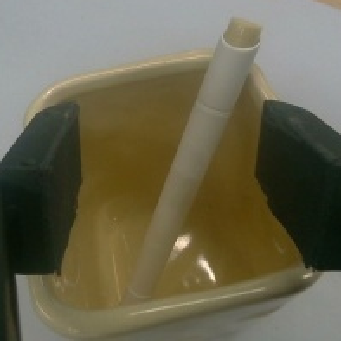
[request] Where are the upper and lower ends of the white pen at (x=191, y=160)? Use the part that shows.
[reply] (x=246, y=20) and (x=136, y=301)
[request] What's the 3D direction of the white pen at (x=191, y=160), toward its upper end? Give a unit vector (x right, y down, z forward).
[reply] x=0.31, y=-0.83, z=-0.46
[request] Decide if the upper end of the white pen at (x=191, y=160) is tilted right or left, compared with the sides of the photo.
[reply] Right.
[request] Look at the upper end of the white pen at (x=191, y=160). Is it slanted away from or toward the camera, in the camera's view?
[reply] Toward.
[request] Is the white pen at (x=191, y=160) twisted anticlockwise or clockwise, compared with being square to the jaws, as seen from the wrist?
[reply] Clockwise.
